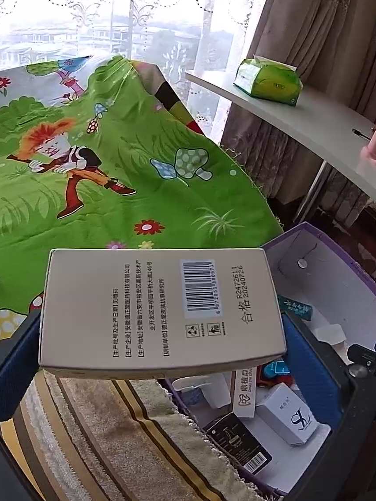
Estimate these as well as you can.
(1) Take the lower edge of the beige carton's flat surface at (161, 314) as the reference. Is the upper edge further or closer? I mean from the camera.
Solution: further
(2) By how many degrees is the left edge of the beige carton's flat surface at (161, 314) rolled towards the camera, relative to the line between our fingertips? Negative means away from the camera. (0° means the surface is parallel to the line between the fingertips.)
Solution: 5
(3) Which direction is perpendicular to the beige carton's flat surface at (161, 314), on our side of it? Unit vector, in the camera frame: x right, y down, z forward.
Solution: [0.17, -0.52, -0.84]
